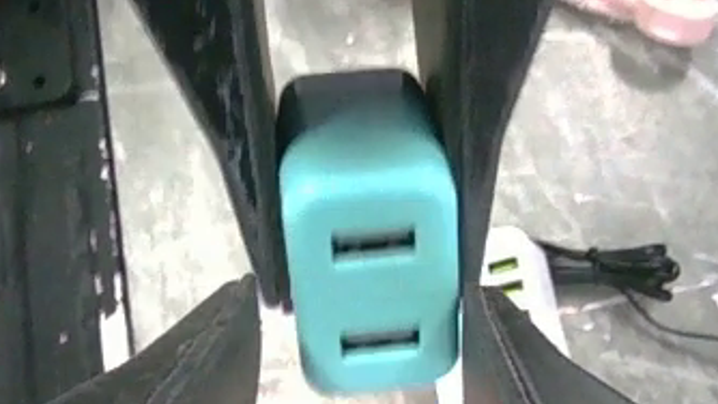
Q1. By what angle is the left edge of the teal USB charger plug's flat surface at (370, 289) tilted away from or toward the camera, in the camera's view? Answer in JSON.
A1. {"direction": "toward", "degrees": 5}

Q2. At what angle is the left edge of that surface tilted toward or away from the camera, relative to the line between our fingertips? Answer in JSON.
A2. {"direction": "toward", "degrees": 6}

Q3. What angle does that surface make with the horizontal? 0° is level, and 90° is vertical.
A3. 46 degrees

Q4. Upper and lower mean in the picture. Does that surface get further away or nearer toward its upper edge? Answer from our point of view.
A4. nearer

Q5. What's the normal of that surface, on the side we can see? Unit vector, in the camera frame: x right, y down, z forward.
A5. x=0.06, y=0.45, z=-0.89

